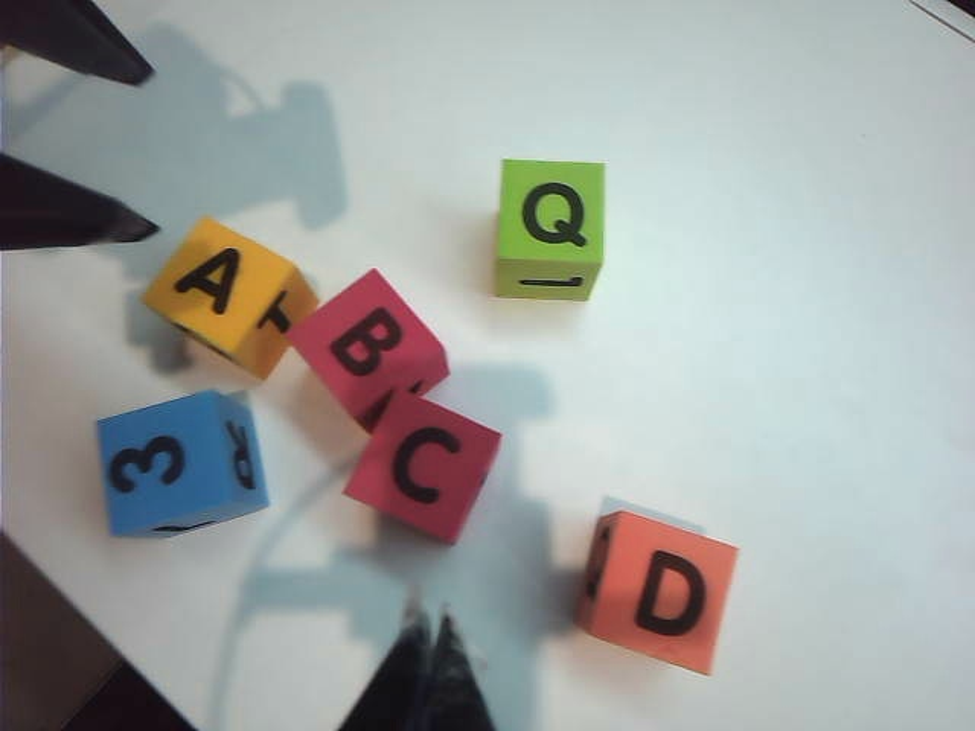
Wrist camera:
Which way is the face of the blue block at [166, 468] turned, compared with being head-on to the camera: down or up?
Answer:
Up.
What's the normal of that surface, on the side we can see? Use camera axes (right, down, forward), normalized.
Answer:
x=0.00, y=-0.27, z=-0.96
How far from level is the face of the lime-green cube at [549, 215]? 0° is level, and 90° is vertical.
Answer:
0 deg.
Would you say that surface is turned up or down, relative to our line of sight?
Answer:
Up.
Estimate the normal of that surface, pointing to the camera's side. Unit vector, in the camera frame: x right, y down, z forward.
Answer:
x=0.00, y=-0.26, z=-0.96
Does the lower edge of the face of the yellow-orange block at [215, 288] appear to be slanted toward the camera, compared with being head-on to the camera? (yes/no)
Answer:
Yes.
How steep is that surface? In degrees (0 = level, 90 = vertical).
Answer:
1 deg.
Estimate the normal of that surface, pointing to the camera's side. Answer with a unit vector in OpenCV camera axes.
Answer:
x=0.01, y=-0.26, z=-0.96
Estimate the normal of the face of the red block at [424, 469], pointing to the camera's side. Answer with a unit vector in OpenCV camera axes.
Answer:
x=0.00, y=-0.26, z=-0.97
